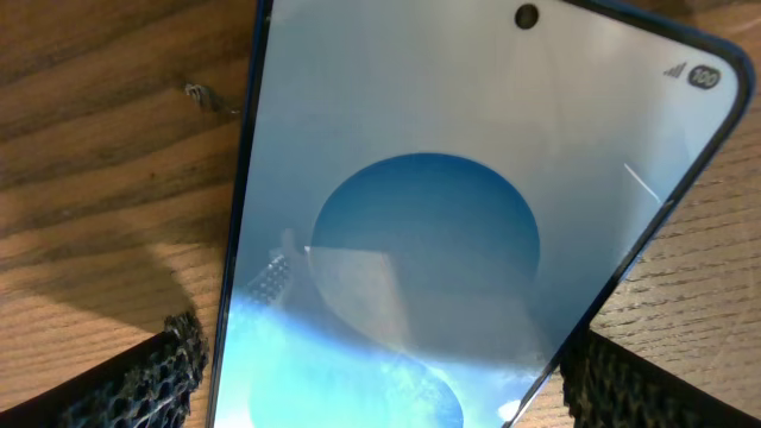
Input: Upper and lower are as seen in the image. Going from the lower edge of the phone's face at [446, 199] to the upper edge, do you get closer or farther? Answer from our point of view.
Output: Closer
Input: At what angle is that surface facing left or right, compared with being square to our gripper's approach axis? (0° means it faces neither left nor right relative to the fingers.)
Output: Left by 3 degrees
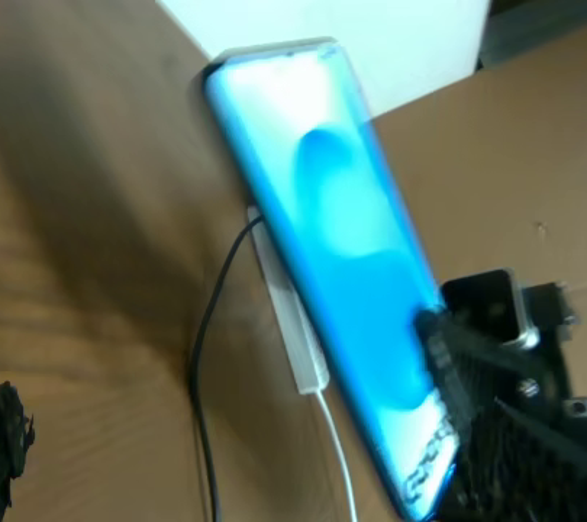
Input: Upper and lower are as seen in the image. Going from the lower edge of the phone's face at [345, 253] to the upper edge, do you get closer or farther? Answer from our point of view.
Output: Farther
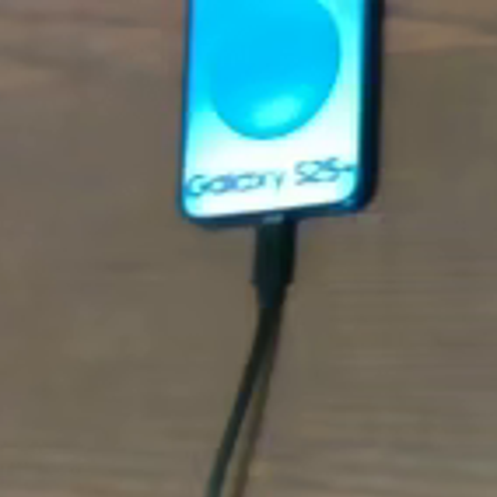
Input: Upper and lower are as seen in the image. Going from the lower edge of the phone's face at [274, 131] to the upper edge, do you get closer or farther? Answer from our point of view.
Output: Farther
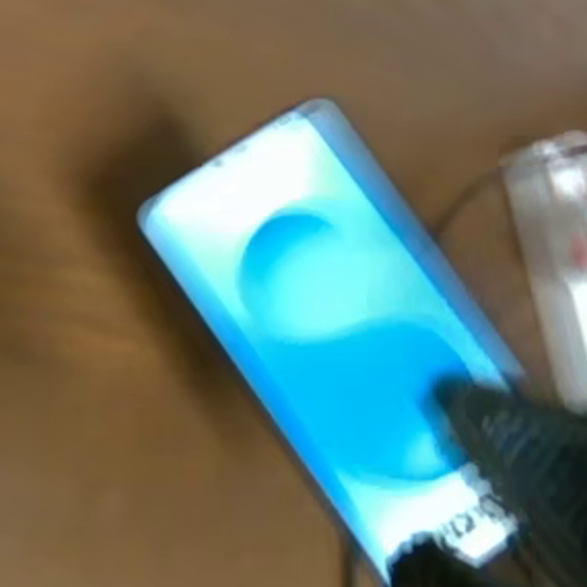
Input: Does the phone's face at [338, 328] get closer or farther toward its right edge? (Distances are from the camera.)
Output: Farther
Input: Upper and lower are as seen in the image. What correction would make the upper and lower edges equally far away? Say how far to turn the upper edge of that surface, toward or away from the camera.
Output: Turn it toward the camera by 6 degrees
